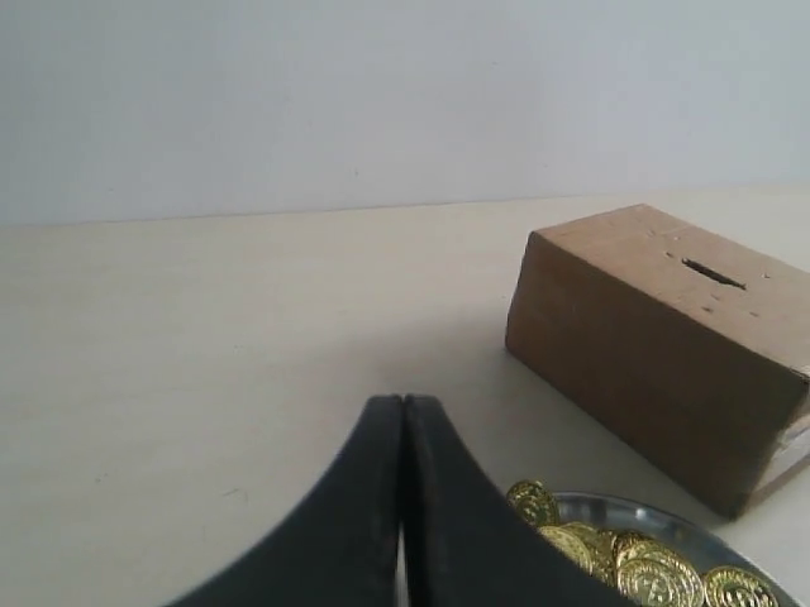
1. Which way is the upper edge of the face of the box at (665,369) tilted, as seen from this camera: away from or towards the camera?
Towards the camera.
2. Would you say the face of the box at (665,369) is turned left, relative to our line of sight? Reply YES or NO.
YES
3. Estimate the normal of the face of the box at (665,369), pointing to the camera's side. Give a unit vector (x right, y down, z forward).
[-0.81, 0.23, -0.54]
